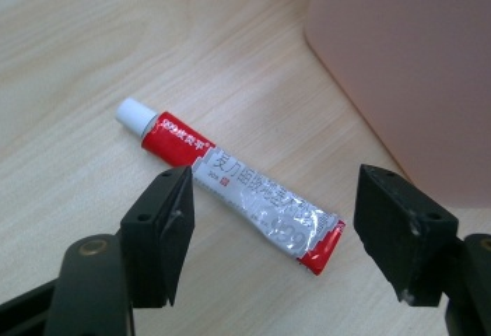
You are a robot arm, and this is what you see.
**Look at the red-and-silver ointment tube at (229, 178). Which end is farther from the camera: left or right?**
right

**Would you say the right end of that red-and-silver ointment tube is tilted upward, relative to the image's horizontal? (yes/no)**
no

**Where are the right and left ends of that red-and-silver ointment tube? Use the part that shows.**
(334, 251) and (122, 103)

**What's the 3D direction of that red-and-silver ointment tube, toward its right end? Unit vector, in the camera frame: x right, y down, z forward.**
(0.81, 0.57, 0.15)

